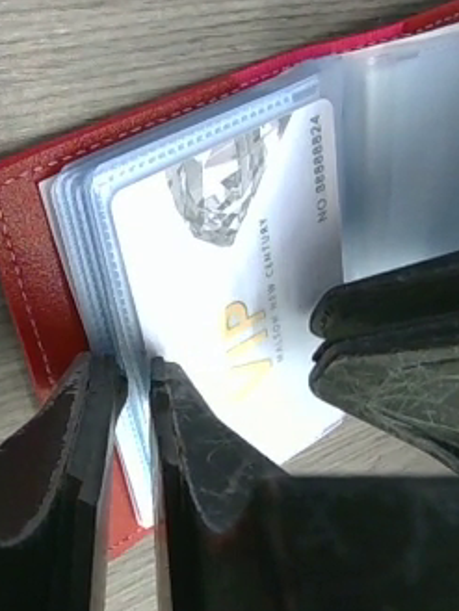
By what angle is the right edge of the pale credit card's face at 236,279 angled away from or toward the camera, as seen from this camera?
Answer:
Away from the camera by 41 degrees
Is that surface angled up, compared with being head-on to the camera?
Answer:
No
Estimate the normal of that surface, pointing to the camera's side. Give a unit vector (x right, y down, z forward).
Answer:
(0.61, 0.36, -0.71)
